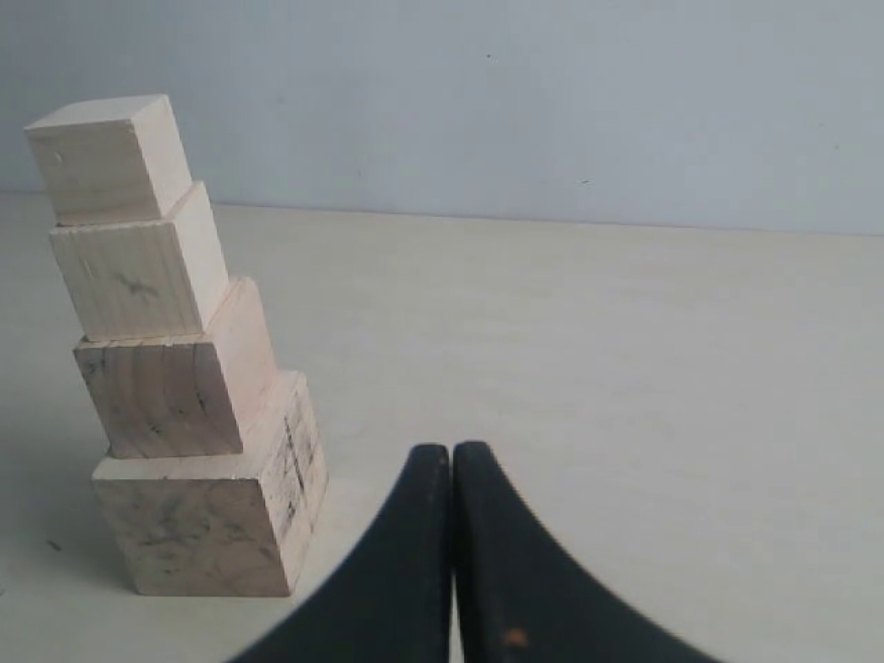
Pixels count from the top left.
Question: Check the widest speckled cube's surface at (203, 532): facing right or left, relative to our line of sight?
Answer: Left.

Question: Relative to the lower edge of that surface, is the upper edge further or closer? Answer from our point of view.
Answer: Closer.

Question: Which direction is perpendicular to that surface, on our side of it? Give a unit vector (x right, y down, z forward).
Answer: (-0.08, 0.53, -0.84)

